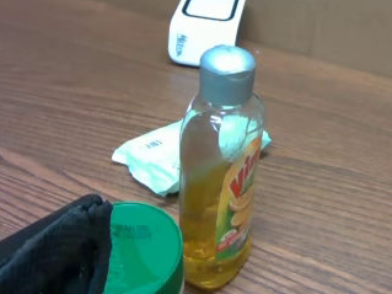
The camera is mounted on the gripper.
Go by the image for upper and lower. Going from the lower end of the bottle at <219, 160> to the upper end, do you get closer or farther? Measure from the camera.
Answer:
closer
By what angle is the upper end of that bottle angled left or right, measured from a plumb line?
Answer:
right by 1 degree
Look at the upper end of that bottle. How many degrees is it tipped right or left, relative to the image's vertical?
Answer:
right by 5 degrees
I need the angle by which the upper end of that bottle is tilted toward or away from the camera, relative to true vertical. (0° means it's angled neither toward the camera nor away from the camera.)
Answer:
away by 7 degrees
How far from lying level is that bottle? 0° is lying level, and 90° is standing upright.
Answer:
82 degrees
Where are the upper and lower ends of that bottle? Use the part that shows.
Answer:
<228, 46> and <208, 288>
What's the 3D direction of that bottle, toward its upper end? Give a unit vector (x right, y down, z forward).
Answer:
(0.03, -0.87, -0.49)
